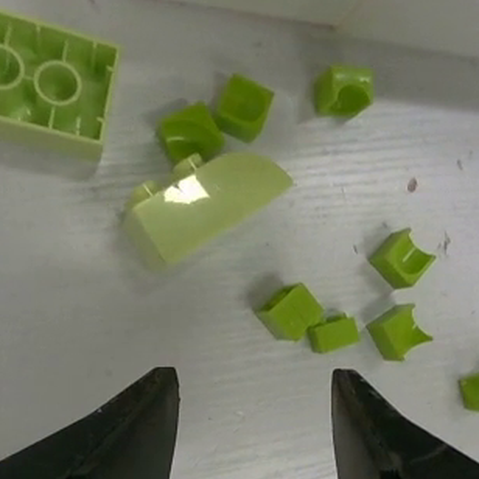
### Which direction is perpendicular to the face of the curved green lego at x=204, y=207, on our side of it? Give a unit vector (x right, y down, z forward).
x=0.26, y=-0.13, z=-0.95

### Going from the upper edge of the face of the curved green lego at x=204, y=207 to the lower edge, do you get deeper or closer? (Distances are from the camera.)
Closer

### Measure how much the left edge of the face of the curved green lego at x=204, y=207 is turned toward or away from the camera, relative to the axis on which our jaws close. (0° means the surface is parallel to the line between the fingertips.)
20 deg toward

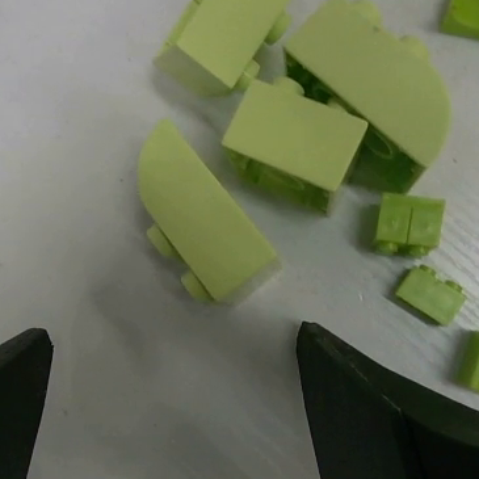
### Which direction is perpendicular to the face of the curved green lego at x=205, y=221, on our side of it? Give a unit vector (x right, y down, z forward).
x=-0.15, y=-0.15, z=-0.98

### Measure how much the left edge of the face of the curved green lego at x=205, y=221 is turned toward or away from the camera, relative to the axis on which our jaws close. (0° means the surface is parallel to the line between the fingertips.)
13 deg away

